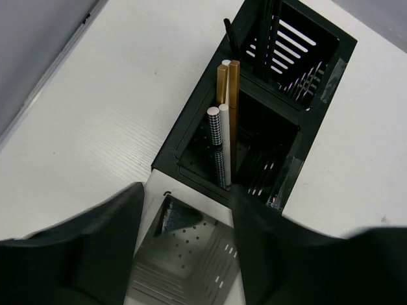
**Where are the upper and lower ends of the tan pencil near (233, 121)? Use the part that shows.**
(233, 60) and (233, 179)

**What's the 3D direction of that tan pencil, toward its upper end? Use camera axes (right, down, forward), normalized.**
x=-0.09, y=-0.66, z=-0.74

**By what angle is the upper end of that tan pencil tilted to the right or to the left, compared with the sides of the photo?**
0 degrees

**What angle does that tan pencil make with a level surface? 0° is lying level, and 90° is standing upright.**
53 degrees

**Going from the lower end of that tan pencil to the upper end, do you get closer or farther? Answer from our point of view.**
Closer

